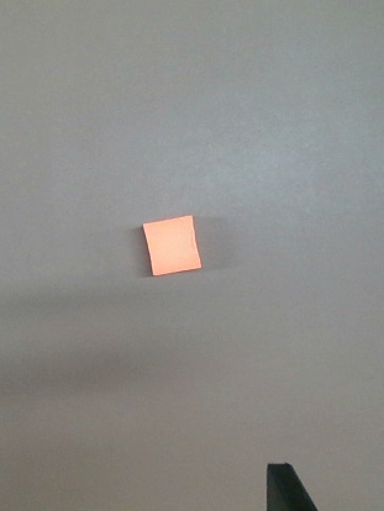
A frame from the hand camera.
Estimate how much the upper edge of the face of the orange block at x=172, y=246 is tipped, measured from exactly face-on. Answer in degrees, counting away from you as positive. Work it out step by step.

Normal (right, down, forward): x=0.00, y=0.01, z=-1.00
Result: 1

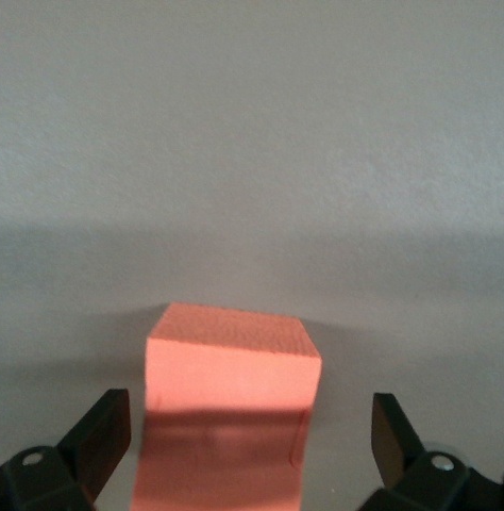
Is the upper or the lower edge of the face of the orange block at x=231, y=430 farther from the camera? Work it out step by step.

Normal (right, down, forward): x=0.07, y=0.08, z=-0.99
Result: Lower.

